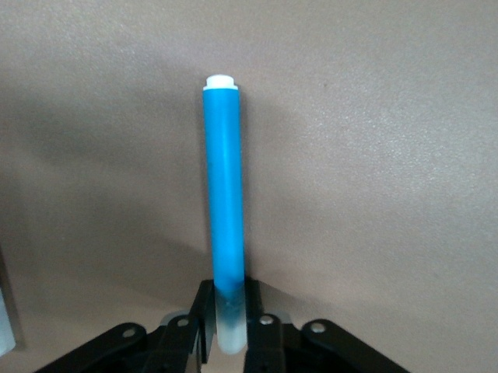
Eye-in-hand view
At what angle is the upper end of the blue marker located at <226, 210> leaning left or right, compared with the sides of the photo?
left by 3°
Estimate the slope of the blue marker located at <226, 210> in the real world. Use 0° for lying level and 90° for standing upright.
2°
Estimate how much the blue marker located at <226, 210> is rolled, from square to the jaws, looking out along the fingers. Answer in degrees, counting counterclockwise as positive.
1
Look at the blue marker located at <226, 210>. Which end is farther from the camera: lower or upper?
lower
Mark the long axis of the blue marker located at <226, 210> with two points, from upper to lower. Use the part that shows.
<219, 74> and <234, 353>
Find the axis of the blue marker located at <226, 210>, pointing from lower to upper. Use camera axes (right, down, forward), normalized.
[-0.03, -0.97, -0.24]
